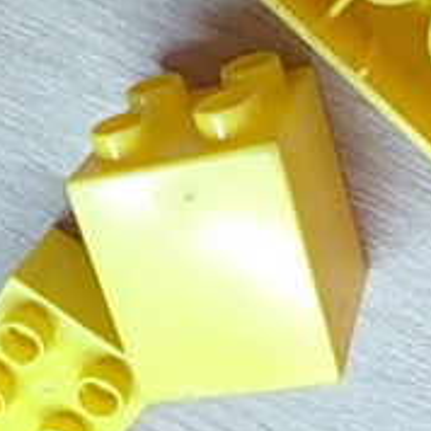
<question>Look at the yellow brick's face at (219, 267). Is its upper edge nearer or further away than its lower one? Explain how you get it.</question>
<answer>Normal (right, down, forward): [-0.24, 0.44, -0.86]
Result: Nearer</answer>
